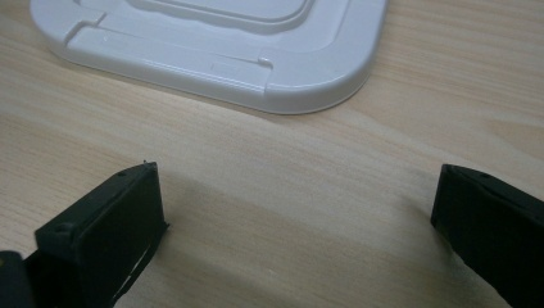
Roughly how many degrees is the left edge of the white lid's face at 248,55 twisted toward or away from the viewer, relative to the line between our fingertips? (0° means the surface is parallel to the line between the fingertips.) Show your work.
Normal (right, down, forward): [-0.03, -0.47, -0.88]
Line between the fingertips: [1.00, 0.01, 0.01]
Result: 2 deg away
